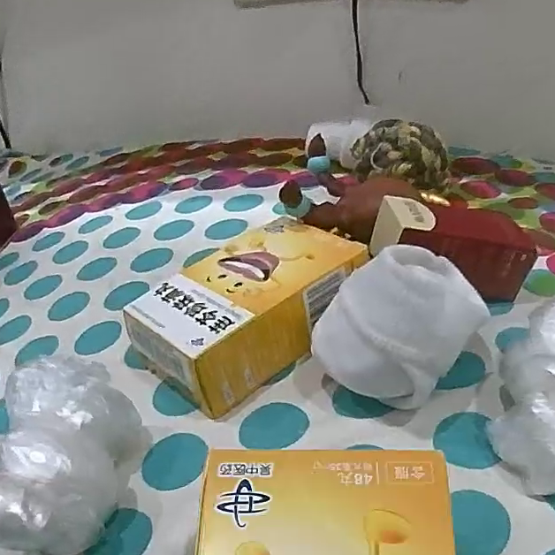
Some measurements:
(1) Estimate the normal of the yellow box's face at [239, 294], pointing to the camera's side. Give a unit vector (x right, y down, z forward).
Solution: (-0.14, -0.83, -0.55)
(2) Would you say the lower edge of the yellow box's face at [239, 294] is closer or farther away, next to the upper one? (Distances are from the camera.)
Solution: Closer.
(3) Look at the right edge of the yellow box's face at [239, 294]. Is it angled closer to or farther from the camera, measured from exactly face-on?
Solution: Closer to the camera.
